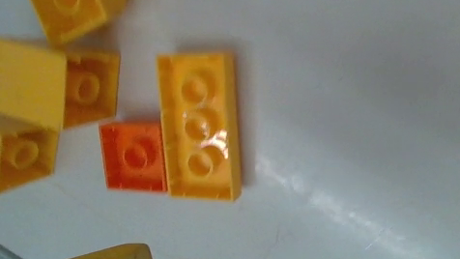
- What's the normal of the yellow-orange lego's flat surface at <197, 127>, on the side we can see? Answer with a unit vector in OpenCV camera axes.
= [-0.41, 0.20, -0.89]
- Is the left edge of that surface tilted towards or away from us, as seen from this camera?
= away
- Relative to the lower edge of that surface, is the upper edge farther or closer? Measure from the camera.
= closer
